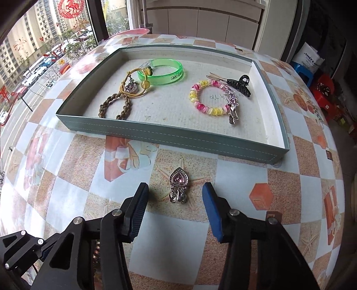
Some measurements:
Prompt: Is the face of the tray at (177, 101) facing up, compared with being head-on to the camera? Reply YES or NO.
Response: YES

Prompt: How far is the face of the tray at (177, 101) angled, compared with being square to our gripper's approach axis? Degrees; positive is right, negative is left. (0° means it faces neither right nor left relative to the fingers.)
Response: -1

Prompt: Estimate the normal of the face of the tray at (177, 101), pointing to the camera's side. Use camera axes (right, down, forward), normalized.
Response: (0.01, -0.49, -0.87)

